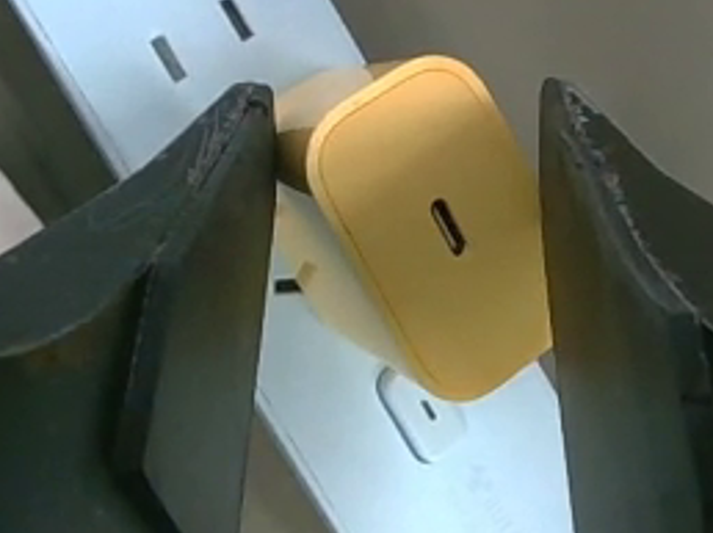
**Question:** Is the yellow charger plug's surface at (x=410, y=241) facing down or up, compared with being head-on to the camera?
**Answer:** down

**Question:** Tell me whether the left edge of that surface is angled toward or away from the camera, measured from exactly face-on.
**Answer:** toward the camera

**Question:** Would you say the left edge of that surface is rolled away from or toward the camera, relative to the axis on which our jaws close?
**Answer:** toward the camera

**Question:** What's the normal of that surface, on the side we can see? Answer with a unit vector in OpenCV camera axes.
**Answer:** [0.30, 0.15, -0.94]

